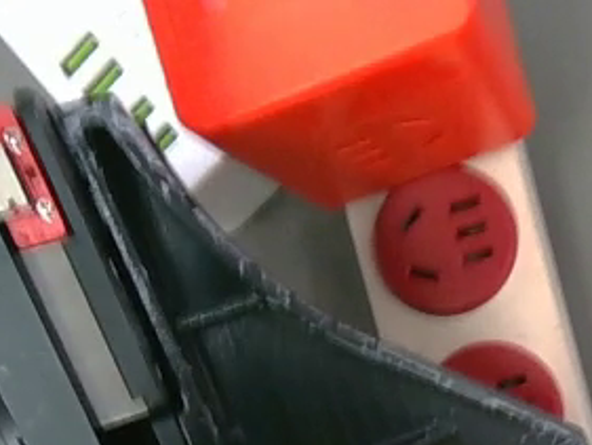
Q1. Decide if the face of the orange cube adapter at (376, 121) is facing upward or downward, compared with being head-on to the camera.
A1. Downward.

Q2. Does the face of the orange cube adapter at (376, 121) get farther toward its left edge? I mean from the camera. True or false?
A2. False.

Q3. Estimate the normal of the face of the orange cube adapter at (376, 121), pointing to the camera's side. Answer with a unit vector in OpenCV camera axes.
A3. (0.24, 0.91, -0.35)

